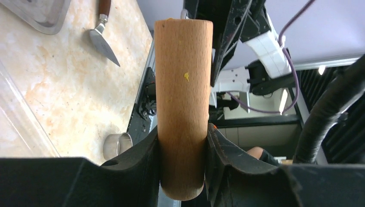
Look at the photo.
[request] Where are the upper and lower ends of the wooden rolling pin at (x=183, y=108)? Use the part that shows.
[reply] (x=185, y=19) and (x=180, y=200)
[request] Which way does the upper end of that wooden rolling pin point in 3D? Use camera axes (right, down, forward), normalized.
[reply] [0.02, -0.96, -0.28]
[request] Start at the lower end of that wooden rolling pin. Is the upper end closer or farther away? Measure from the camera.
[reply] Closer
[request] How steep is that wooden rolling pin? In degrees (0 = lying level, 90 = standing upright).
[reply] 10°
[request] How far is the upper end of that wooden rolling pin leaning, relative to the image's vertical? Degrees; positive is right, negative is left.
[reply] 2
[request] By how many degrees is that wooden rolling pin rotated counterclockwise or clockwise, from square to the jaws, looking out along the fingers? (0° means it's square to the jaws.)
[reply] Clockwise by 2°
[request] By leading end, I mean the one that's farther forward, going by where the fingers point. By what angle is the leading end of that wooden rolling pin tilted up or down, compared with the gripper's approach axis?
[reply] Up by 56°
